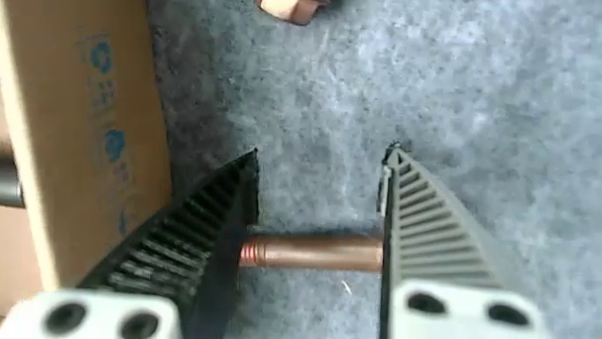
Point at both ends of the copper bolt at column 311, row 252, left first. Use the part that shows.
column 241, row 250 and column 383, row 256

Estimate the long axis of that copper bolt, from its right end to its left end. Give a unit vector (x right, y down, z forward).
x=-0.97, y=0.02, z=0.25

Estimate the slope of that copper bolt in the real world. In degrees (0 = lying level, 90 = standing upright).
0 deg.

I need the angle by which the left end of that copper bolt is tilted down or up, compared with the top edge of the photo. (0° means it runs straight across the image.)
2 deg up.

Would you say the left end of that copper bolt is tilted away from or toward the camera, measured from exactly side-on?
Away.

